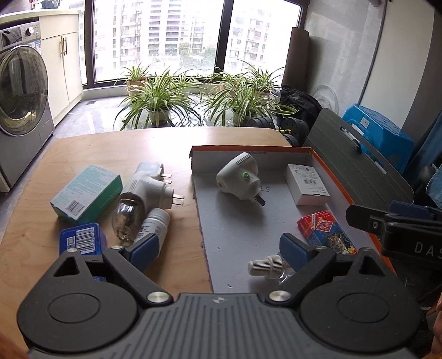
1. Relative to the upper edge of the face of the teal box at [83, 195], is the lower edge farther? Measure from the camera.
No
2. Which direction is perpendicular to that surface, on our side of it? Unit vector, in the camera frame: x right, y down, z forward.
[0.13, -0.74, -0.66]
